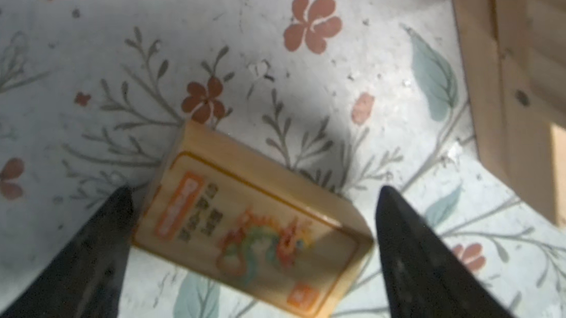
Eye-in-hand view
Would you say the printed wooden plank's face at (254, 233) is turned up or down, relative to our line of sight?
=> Down.
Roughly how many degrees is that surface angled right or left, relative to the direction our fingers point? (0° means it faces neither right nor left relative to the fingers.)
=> 4 degrees right.
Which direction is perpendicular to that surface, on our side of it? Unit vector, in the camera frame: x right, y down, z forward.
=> x=0.15, y=0.49, z=-0.86
